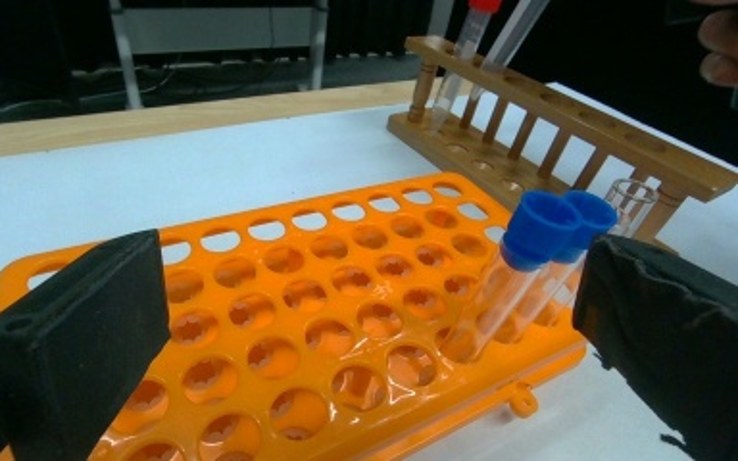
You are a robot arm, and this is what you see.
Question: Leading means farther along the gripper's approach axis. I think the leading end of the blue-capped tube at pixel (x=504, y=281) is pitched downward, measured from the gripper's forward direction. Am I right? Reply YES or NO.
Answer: YES

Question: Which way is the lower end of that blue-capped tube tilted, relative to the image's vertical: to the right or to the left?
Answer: to the left

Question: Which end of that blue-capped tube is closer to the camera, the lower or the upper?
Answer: the upper end

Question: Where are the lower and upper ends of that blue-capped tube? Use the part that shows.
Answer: (x=450, y=360) and (x=560, y=198)

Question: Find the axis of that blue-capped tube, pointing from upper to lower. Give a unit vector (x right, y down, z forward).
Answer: x=-0.16, y=0.67, z=0.72

